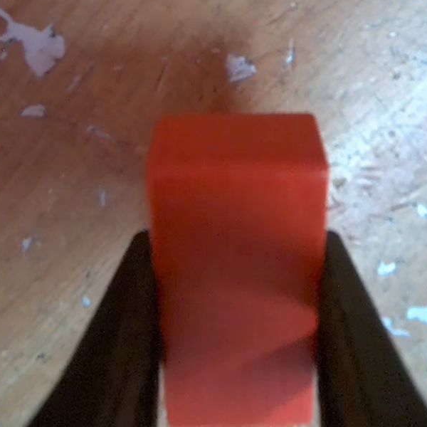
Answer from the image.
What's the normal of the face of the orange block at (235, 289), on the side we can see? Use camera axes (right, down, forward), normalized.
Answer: (-0.04, 0.63, -0.77)
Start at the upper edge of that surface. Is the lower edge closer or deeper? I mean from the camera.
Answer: Deeper
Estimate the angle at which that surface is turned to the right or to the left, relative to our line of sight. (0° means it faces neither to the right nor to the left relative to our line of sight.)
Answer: 0°
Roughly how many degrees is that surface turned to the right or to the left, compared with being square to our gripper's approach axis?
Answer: 0°
